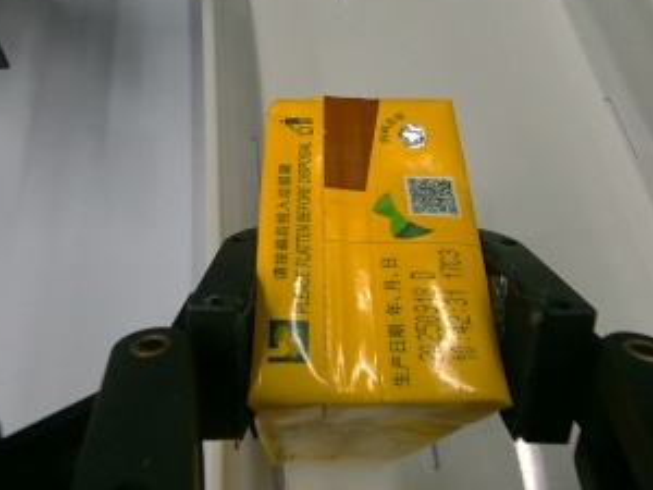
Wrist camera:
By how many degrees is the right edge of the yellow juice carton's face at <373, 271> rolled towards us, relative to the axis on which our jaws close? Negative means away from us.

0

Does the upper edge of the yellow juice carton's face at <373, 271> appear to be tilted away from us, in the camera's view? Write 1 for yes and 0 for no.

1

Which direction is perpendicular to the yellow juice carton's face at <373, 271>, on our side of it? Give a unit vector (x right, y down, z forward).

x=0.02, y=-0.45, z=-0.89

